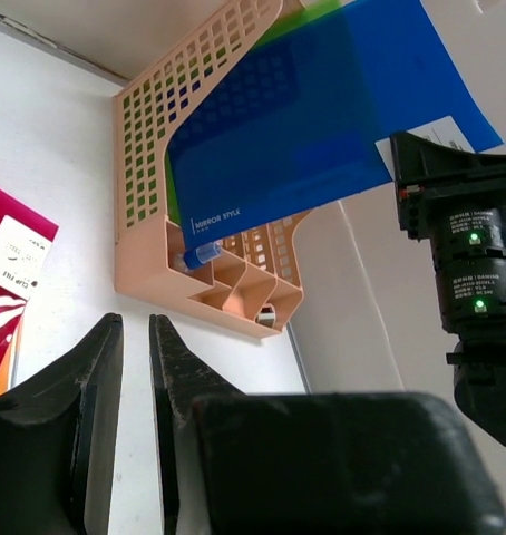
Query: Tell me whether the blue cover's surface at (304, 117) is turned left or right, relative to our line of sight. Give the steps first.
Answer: Normal (right, down, forward): (-0.28, -0.30, -0.91)
Result: left
